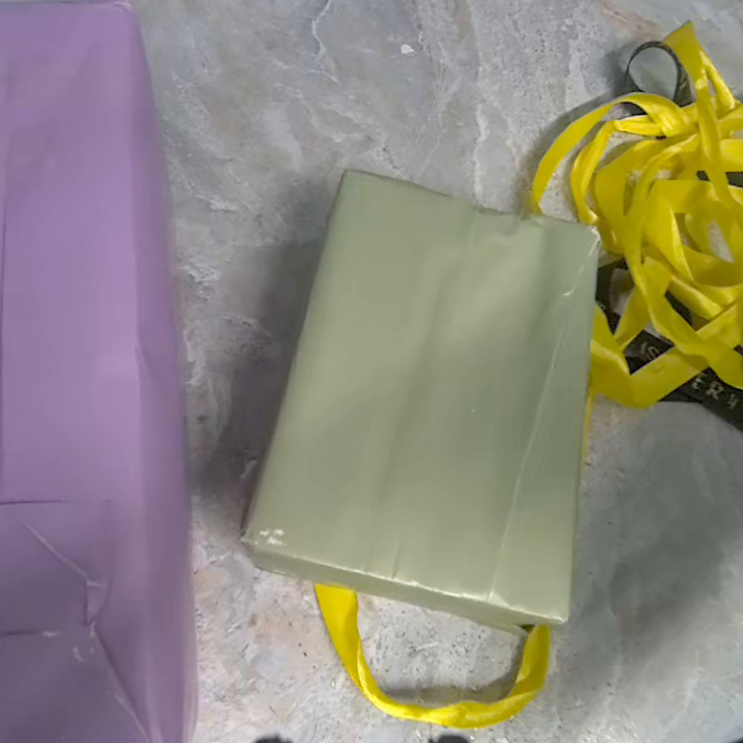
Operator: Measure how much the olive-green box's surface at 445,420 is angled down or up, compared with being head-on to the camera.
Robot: 16° up
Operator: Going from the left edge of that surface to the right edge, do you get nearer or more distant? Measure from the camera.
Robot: more distant
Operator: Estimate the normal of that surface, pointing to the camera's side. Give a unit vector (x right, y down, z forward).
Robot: x=0.14, y=-0.34, z=-0.93
